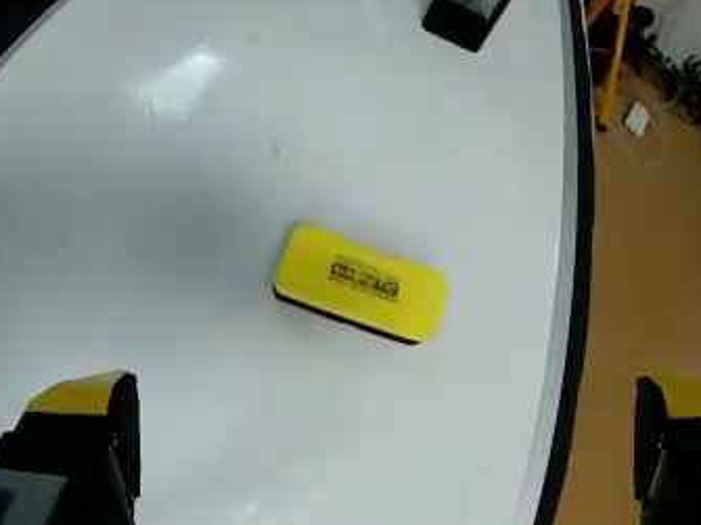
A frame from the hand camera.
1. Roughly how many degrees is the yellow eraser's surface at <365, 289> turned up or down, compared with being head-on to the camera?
up by 18°
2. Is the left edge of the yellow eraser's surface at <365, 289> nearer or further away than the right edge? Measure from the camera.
nearer
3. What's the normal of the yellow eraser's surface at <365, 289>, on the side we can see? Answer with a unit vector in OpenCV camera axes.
[0.17, -0.36, -0.92]
